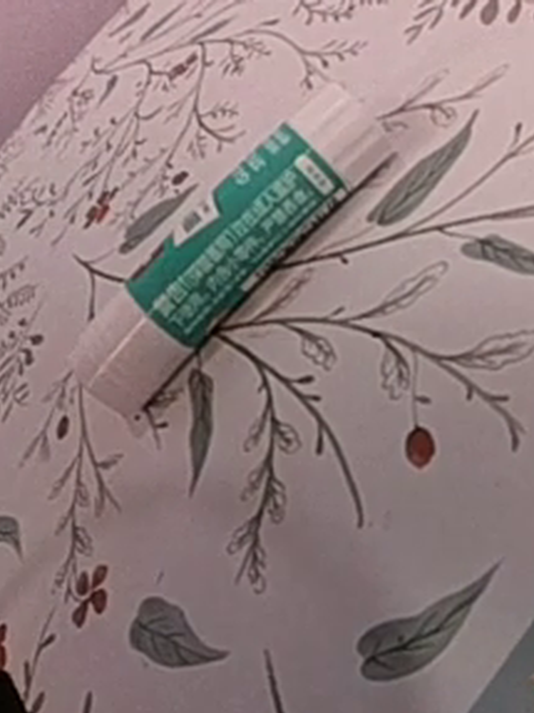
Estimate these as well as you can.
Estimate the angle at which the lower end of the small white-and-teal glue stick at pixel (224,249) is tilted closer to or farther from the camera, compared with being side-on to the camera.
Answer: 6 degrees farther from the camera
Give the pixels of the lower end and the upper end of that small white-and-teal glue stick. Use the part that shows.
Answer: (96,400) and (365,110)
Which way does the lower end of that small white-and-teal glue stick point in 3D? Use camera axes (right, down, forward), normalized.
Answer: (-0.67, 0.73, 0.15)
